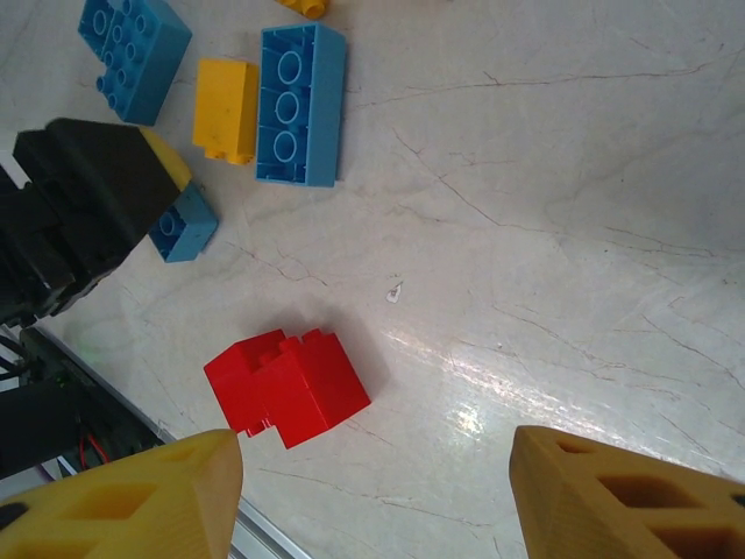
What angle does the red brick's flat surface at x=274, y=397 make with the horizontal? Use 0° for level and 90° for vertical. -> 0 degrees.
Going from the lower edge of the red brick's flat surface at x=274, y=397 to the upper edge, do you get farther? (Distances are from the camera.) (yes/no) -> No.
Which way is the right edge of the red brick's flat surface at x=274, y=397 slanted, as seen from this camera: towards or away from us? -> Towards us.
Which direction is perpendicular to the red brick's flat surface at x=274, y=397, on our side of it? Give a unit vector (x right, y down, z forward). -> (-0.54, 0.13, -0.83)
